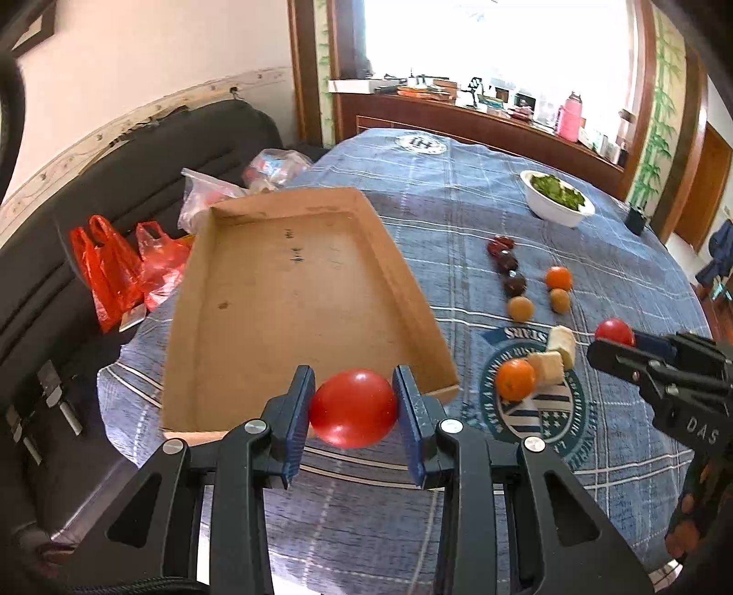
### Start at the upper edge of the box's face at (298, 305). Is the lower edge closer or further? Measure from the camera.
closer

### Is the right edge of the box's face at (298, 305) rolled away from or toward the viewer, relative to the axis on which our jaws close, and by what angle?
1 degree away from the viewer

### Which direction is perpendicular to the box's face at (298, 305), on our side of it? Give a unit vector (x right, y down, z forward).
(0.07, -0.68, -0.73)

